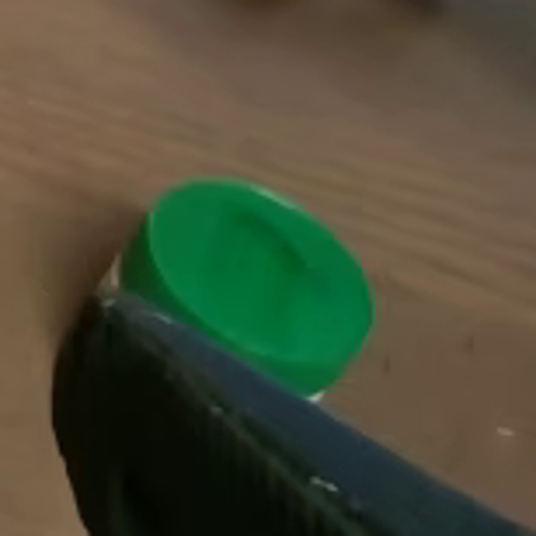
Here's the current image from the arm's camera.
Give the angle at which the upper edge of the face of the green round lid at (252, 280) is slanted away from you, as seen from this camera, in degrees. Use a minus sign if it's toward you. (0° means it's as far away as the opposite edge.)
36

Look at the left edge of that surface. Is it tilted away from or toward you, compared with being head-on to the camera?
toward

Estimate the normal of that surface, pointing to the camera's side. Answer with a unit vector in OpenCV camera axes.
[0.43, -0.54, -0.72]

